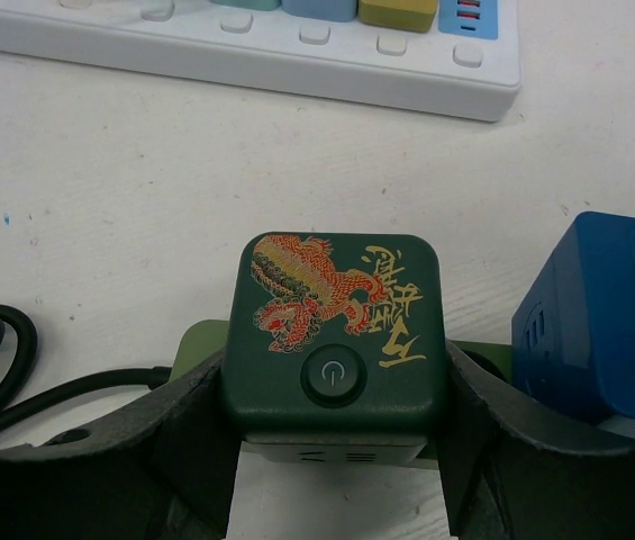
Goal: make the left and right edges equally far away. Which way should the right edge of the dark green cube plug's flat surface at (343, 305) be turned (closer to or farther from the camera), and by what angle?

turn it 1 degree farther from the camera

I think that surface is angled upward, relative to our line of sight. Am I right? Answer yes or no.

yes

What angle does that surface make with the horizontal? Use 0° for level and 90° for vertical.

8 degrees

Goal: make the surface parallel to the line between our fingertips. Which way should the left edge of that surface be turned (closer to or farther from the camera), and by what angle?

turn it 1 degree farther from the camera

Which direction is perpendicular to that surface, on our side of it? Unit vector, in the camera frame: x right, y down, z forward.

[-0.07, -0.47, -0.88]

